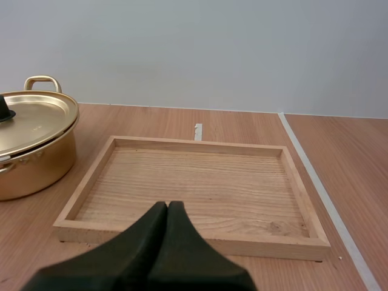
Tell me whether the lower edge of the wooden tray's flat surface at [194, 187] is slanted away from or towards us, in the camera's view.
Towards.
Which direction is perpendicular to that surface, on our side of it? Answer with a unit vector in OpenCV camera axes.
x=0.03, y=-0.81, z=-0.58
